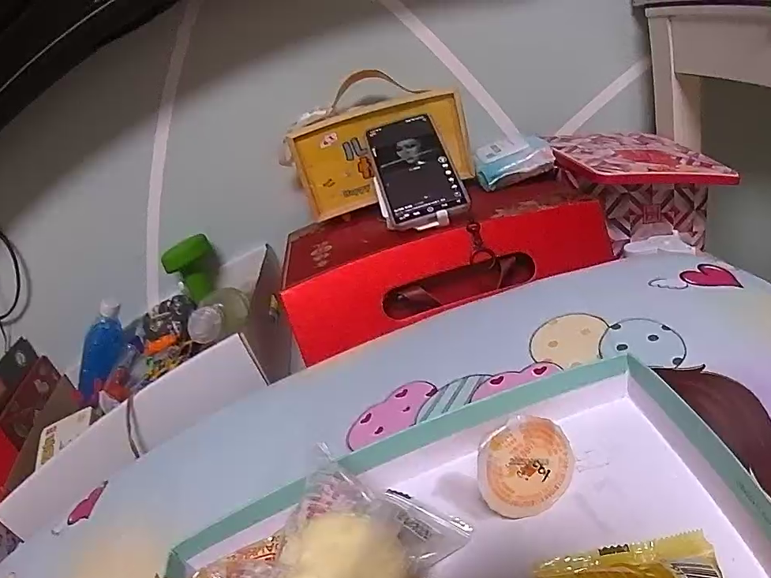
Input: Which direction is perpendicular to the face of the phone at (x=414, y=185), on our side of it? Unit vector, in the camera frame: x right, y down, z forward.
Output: [-0.22, -0.45, -0.87]
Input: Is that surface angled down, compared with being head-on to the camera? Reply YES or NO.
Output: NO
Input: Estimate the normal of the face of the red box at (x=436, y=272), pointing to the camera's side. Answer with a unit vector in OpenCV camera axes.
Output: [0.03, 0.00, -1.00]
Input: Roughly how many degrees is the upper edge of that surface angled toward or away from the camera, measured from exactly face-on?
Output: Away from the camera by 2°
